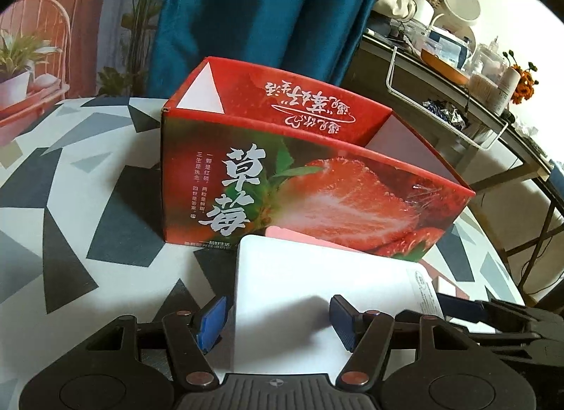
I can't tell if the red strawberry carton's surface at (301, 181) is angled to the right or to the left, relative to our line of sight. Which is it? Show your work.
Normal (right, down, forward): x=0.12, y=0.64, z=-0.76
Result: right
